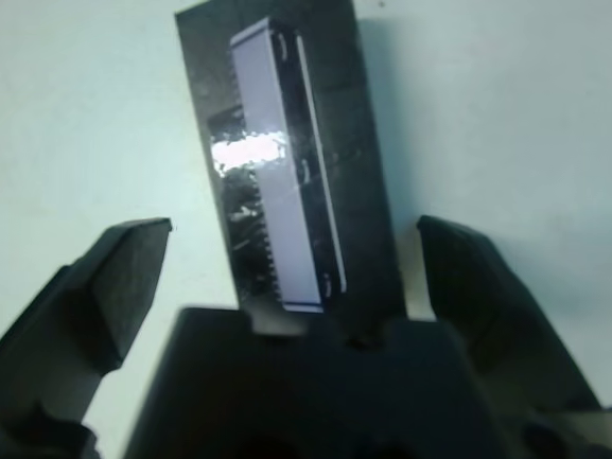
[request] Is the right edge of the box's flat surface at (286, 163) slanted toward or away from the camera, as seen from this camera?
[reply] toward
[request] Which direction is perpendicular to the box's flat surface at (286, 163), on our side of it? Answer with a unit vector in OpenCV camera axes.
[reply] (-0.16, -0.04, -0.99)
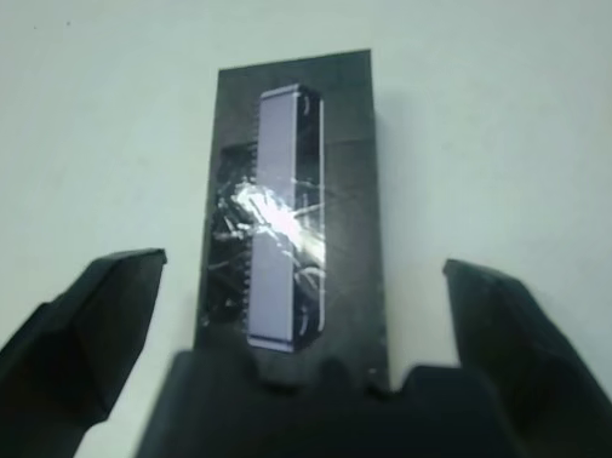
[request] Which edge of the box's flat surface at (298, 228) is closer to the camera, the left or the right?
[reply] right
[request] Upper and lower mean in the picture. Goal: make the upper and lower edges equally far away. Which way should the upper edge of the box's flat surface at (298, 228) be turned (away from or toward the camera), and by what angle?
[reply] turn it 24 degrees toward the camera
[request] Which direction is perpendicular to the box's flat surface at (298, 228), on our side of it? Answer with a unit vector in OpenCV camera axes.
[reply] (-0.17, -0.40, -0.90)
